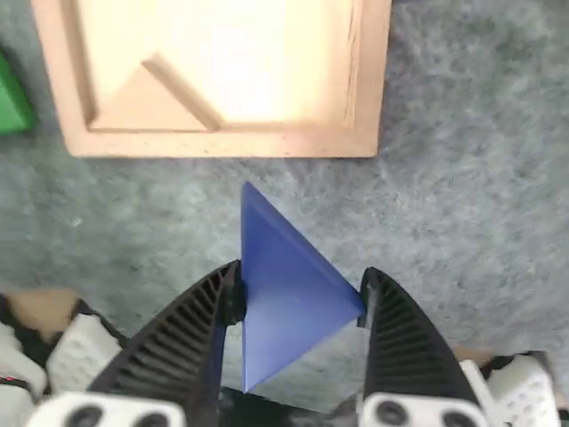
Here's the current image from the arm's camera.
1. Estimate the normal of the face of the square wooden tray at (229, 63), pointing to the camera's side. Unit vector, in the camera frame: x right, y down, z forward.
[-0.02, 0.47, -0.88]
